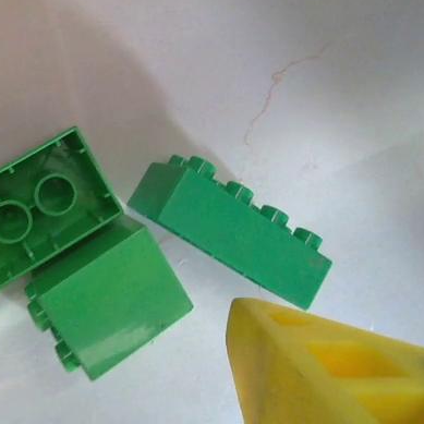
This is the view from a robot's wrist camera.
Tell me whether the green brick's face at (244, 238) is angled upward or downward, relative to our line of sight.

Downward

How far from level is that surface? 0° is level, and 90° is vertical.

2 deg

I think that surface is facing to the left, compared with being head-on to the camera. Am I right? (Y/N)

N

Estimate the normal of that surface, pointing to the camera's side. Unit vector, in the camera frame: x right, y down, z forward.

[0.47, 0.18, -0.87]

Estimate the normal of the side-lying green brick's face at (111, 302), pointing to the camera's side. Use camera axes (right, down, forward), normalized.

[0.47, 0.16, -0.87]

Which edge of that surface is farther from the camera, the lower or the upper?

The lower edge

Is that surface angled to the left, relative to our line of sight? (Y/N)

N

